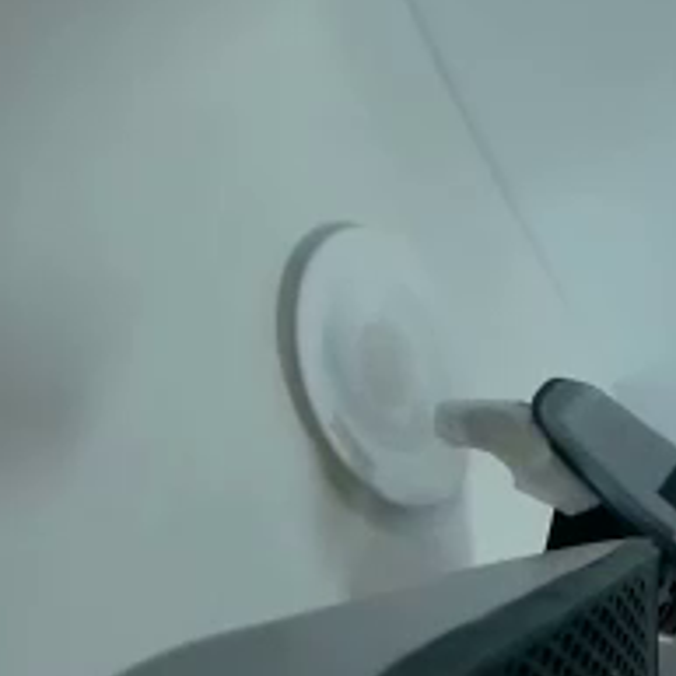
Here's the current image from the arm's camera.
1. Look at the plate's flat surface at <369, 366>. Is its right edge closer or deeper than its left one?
deeper
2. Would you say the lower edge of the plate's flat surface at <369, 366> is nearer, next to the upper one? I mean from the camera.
yes
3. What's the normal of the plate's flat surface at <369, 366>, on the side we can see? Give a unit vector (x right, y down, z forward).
(0.75, -0.23, -0.62)
